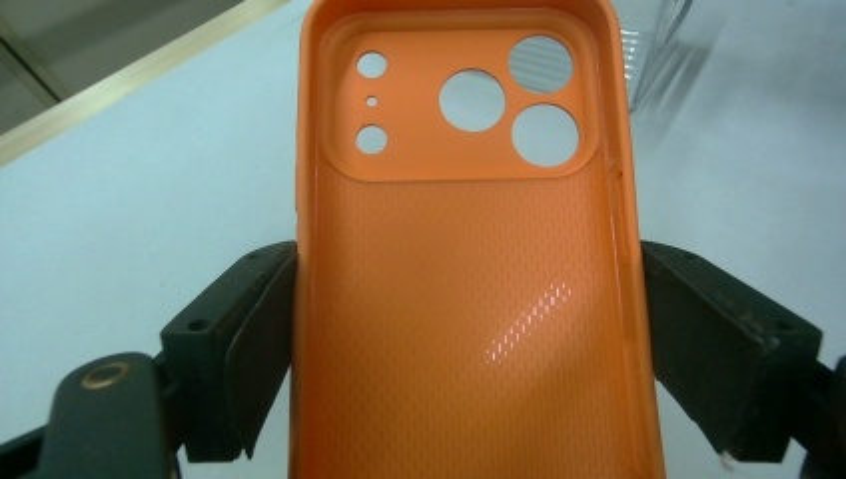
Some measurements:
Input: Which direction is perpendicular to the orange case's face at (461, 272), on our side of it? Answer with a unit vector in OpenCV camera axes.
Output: x=0.00, y=-0.16, z=-0.99
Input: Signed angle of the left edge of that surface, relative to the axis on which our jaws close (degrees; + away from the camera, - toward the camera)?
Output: 0
